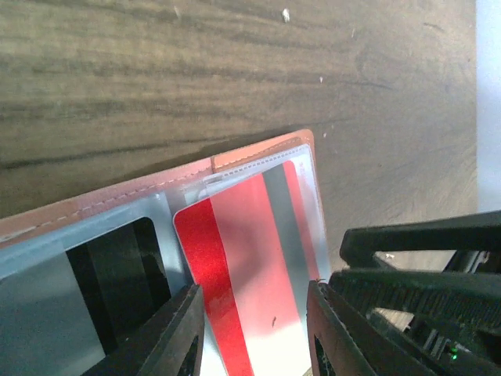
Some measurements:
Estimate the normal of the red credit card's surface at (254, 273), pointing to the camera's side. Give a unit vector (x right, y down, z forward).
x=0.70, y=0.05, z=-0.71
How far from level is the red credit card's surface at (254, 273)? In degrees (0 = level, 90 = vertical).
2 degrees.
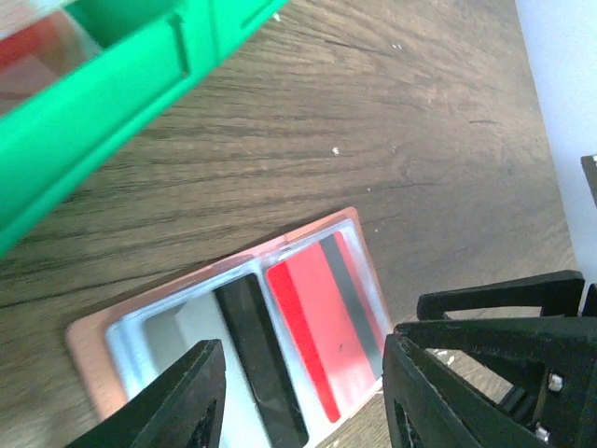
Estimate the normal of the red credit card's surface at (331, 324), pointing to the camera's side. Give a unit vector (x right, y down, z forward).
x=0.60, y=-0.15, z=-0.79
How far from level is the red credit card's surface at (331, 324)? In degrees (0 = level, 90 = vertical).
2 degrees.
